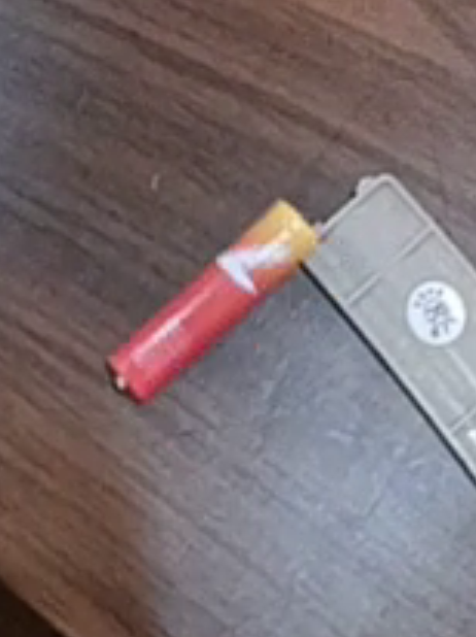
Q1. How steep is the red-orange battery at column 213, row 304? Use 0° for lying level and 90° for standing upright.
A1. 5°

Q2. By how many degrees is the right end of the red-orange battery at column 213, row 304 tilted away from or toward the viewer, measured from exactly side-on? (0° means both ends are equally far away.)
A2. 3° away

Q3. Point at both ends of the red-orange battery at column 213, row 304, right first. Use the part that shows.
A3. column 306, row 219 and column 120, row 389

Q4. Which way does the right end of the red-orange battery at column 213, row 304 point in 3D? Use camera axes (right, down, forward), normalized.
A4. x=0.75, y=-0.66, z=0.06

